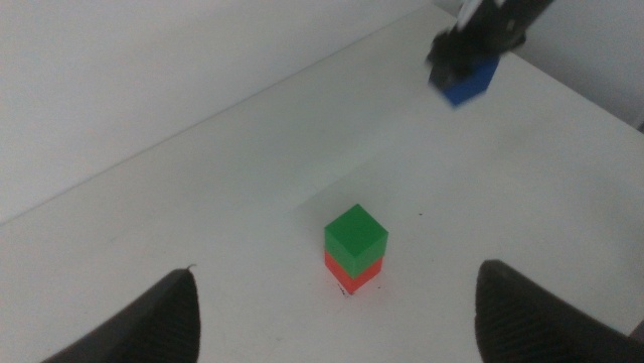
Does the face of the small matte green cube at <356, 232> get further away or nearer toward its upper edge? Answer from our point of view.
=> Further away
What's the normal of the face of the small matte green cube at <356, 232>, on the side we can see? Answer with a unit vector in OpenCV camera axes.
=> (-0.04, -0.57, -0.82)
